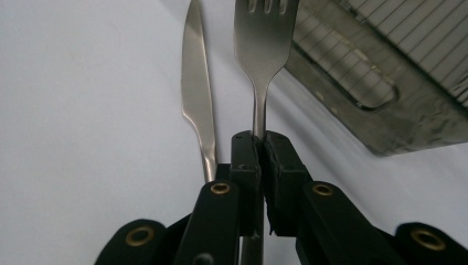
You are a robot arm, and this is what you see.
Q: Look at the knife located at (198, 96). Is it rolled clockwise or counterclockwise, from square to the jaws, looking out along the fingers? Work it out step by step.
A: Ends: upper (186, 0); lower (210, 181)
Axis, lower to upper (right, down, forward): (-0.16, -0.97, 0.21)
Fingers: (-0.01, -0.31, 0.95)
Result: CCW
